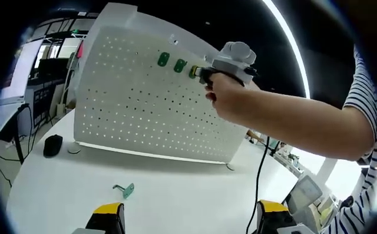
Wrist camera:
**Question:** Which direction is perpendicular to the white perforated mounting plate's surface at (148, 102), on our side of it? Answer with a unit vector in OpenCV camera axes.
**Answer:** x=0.40, y=0.32, z=-0.86

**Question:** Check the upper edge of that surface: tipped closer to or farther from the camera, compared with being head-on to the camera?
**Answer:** Closer to the camera.

